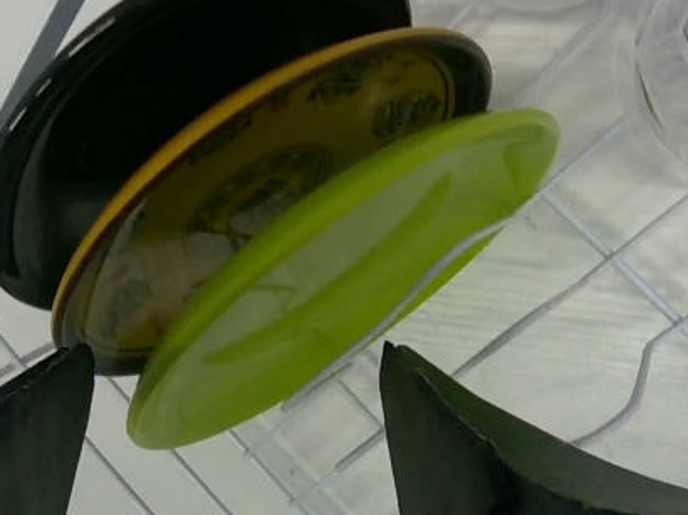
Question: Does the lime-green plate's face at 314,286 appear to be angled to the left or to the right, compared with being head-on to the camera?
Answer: to the right

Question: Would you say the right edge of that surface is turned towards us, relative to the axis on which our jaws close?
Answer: no

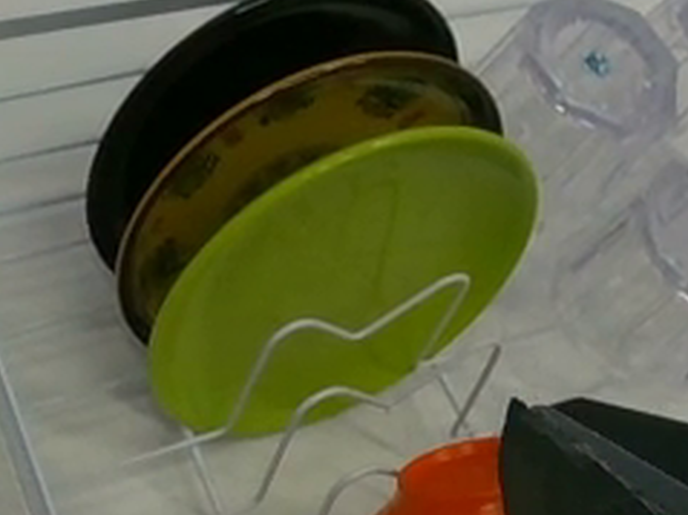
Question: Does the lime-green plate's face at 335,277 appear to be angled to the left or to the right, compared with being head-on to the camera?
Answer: to the right

